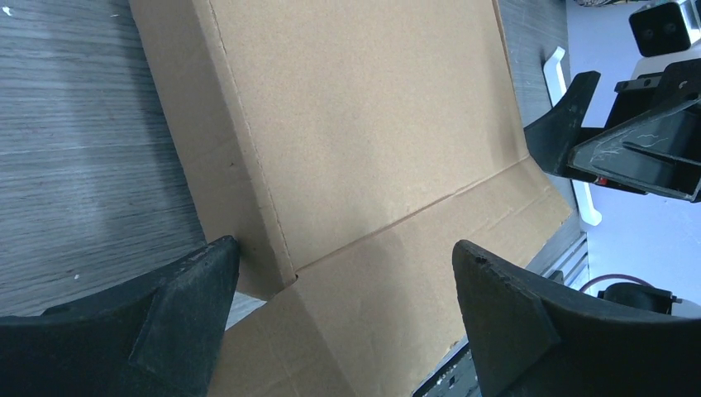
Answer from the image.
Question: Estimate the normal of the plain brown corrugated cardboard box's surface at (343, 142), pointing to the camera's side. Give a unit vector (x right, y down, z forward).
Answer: x=0.66, y=-0.15, z=-0.73

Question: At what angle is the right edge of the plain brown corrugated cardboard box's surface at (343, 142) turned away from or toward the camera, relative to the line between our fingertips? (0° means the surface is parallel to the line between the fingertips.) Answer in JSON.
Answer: {"direction": "away", "degrees": 42}

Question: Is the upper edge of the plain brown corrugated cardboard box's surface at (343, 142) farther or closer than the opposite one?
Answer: Farther.

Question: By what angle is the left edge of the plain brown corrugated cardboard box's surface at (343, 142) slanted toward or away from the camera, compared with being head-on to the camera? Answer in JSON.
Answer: {"direction": "toward", "degrees": 42}

